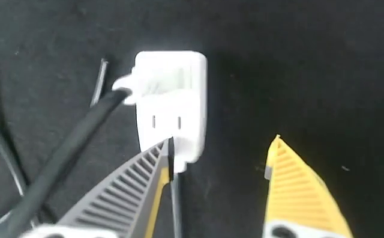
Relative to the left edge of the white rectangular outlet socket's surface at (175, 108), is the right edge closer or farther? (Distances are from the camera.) Closer
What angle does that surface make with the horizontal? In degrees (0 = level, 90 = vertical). 4 degrees
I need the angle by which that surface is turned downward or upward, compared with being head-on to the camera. 8 degrees downward
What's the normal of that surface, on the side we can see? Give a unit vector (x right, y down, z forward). x=-0.14, y=0.17, z=-0.98
